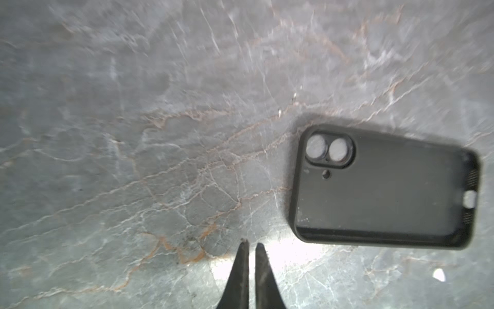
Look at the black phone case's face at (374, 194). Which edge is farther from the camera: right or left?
the right edge
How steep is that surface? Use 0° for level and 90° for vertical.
0°
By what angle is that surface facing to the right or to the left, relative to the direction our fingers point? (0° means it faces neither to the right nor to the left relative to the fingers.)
9° to the right
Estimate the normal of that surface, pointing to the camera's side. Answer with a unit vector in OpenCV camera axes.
x=0.12, y=0.03, z=-0.99
